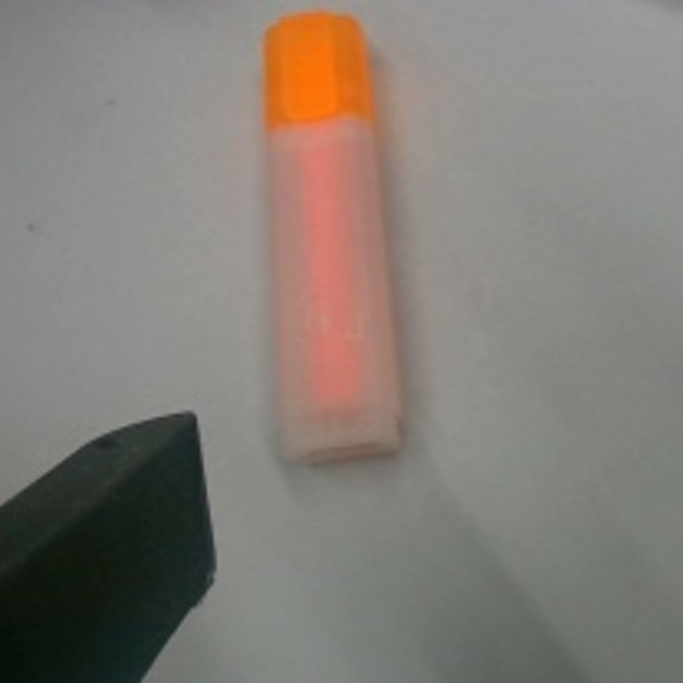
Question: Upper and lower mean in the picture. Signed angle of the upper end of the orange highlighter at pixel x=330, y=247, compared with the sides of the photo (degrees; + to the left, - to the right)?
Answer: 3

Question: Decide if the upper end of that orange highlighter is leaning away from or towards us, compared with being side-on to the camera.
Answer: Away from us.

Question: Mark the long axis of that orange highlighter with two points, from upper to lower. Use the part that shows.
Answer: x=318, y=11 and x=340, y=458

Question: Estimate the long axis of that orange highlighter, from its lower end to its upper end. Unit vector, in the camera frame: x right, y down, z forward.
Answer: x=-0.04, y=-0.93, z=0.38

